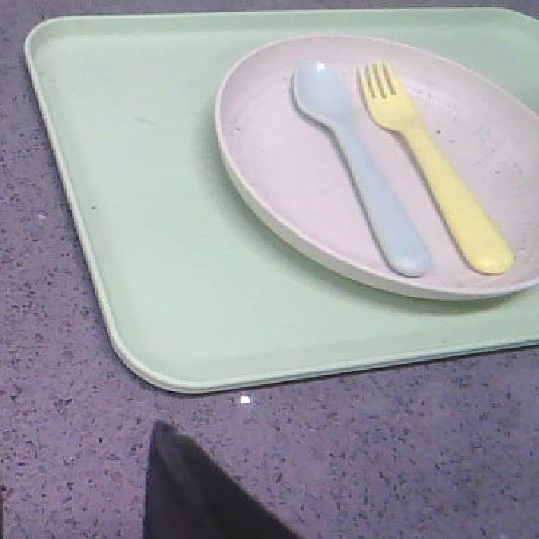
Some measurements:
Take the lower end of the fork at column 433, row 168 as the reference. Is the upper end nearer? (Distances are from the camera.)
Nope
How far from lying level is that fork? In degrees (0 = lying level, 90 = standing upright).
1 deg
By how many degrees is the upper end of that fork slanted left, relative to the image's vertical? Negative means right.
33
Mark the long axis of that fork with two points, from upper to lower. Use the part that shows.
column 367, row 65 and column 501, row 273
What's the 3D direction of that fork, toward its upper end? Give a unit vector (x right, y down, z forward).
(-0.30, -0.76, 0.57)
